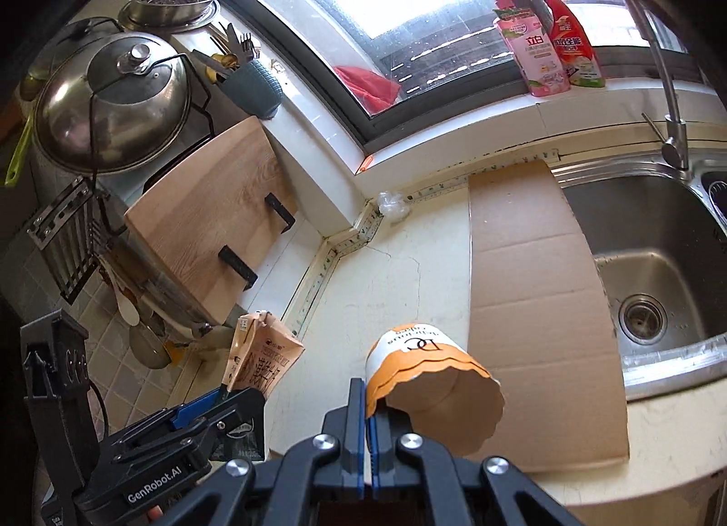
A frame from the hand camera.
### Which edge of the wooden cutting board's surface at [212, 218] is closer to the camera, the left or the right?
left

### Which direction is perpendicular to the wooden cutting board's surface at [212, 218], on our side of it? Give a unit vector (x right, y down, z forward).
(0.93, 0.00, -0.38)

